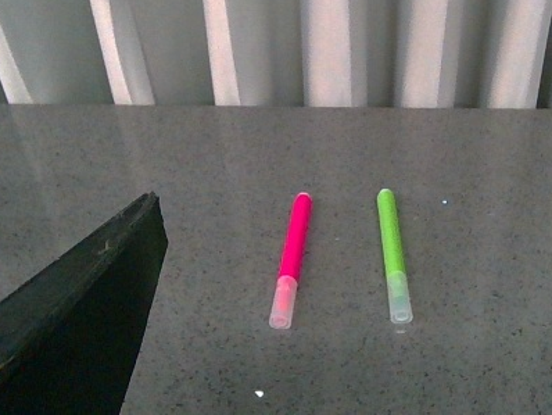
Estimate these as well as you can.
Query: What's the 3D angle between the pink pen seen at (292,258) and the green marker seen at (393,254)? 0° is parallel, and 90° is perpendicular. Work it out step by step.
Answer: Ends: upper (304,192); lower (279,328)
Axis, lower to upper (right, down, forward): (0.16, -0.67, 0.72)
Other ends: upper (385,189); lower (401,323)
Other axis, lower to upper: (0.08, -0.67, 0.74)
Result: 5 deg
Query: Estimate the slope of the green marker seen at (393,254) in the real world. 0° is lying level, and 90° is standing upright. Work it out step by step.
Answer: Ends: upper (385,189); lower (401,323)
Axis, lower to upper (right, down, forward): (0.08, -0.67, 0.74)
Up: (-0.06, -0.77, -0.64)
Result: 2 deg
